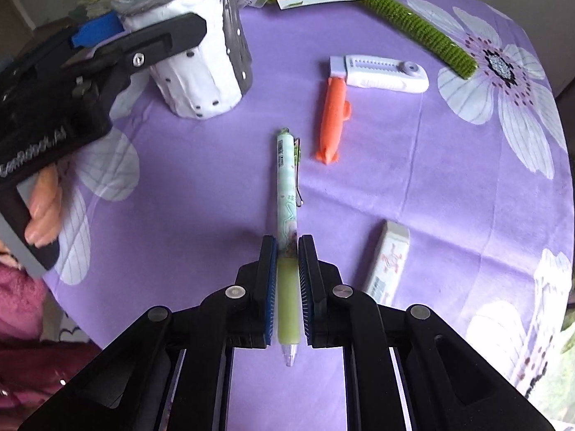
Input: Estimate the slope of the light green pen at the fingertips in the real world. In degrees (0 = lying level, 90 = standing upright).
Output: 5 degrees
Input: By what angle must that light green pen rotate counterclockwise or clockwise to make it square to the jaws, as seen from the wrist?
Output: turn it clockwise by 2 degrees
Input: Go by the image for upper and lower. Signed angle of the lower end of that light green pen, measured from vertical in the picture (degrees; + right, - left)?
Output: 1
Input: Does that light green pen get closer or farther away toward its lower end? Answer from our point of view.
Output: closer
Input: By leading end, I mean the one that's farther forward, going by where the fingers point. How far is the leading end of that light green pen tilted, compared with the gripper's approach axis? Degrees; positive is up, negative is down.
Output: 48
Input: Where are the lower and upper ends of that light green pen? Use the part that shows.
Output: (290, 366) and (285, 128)
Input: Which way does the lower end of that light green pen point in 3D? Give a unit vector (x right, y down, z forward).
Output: x=0.02, y=0.95, z=-0.31
